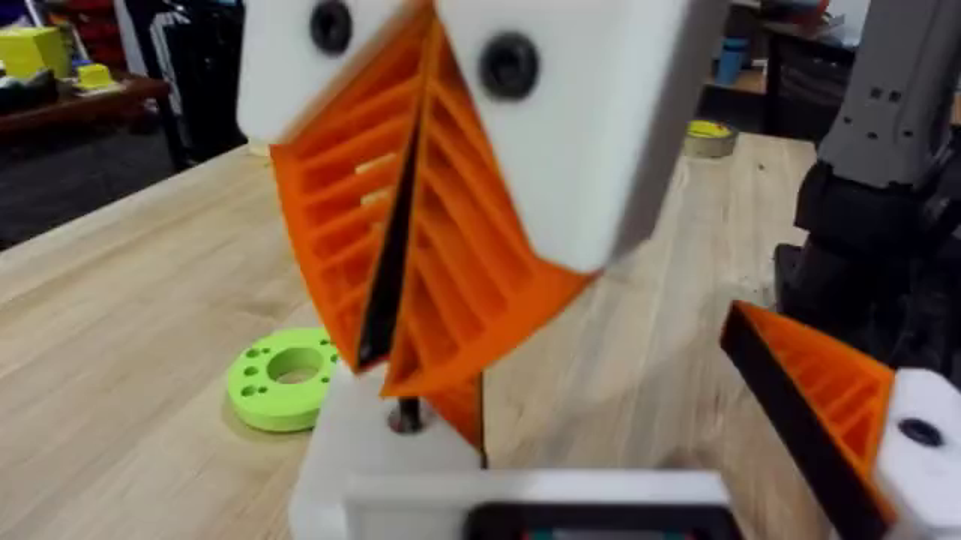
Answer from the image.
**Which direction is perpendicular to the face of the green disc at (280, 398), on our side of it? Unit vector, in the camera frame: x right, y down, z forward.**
[0.03, -0.83, -0.55]

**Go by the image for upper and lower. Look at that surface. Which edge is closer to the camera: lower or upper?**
Lower.

